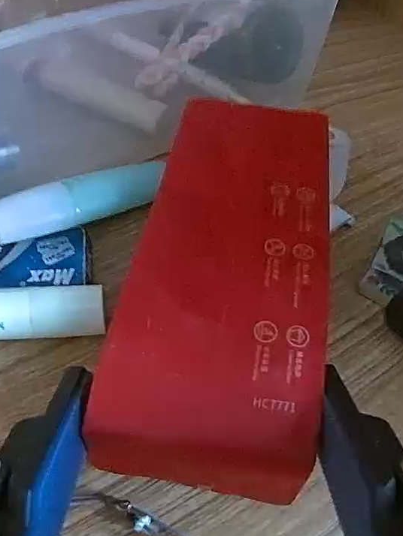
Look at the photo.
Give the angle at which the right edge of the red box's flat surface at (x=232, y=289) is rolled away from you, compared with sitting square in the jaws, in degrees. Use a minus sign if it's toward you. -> 1
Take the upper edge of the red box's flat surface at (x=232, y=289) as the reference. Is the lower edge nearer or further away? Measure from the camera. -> nearer
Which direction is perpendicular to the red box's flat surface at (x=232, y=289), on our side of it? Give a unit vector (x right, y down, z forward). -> (0.03, -0.54, -0.84)
